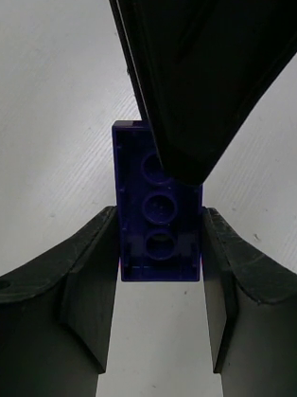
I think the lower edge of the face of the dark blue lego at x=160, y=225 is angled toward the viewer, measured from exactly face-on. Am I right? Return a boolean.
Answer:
False
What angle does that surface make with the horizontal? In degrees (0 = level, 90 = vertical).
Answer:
34°.
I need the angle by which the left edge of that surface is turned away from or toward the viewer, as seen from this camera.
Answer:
0°.
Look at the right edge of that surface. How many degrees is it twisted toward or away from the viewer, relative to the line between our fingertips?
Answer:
Away by 2°.
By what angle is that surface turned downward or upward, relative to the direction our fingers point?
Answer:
Up by 32°.
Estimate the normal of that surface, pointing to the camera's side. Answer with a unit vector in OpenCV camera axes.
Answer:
(-0.03, 0.38, -0.92)
